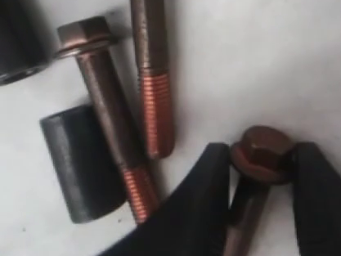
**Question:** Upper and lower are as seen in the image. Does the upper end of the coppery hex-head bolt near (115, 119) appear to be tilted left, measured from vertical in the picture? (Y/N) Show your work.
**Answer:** Ends: upper (80, 20); lower (150, 218)
Result: Y

